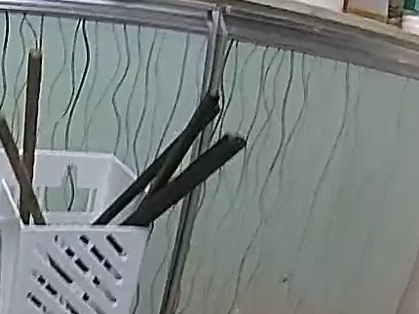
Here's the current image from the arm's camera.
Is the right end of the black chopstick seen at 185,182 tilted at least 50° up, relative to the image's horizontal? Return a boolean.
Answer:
false
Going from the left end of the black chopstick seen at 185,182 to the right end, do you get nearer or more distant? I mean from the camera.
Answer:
nearer
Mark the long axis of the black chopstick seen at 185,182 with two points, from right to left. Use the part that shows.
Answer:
241,135 and 127,229
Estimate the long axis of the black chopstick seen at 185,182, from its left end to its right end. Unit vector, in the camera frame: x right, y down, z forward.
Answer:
(0.71, -0.58, -0.41)
